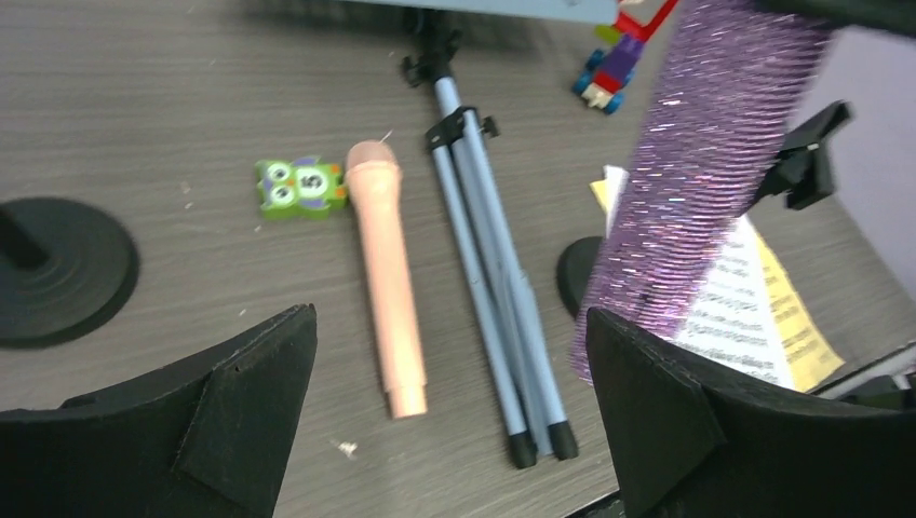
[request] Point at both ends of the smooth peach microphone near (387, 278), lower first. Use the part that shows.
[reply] (406, 417) and (369, 140)
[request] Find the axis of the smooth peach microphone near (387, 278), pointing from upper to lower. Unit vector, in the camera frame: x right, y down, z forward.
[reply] (0.17, 0.93, -0.32)
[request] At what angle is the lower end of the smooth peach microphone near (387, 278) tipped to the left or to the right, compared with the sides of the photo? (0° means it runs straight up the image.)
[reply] to the right by 8 degrees
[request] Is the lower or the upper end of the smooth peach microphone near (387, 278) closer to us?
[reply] the lower end
